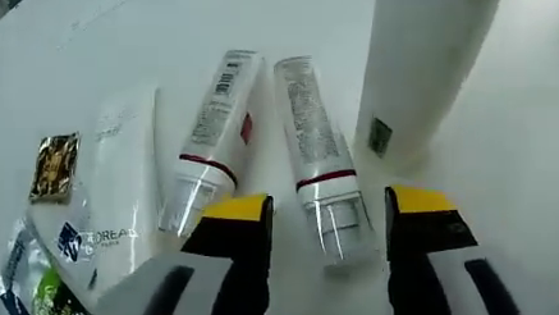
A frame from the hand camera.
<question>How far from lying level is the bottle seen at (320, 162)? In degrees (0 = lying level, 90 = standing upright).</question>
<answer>4 degrees</answer>
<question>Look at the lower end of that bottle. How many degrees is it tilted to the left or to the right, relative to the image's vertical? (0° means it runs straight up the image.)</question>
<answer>18 degrees right</answer>
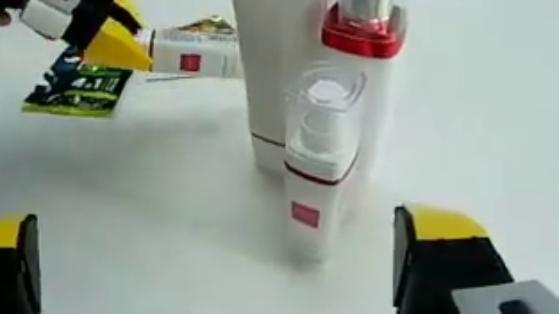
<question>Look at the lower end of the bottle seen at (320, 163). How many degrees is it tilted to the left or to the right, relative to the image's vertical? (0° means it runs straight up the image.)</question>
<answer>6 degrees left</answer>
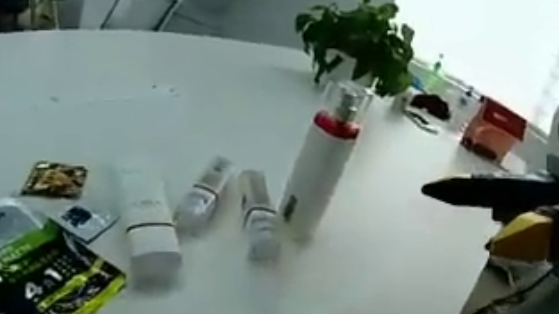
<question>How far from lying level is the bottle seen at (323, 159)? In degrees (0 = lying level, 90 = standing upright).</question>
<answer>86 degrees</answer>
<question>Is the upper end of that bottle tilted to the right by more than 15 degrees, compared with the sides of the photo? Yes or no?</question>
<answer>Yes</answer>
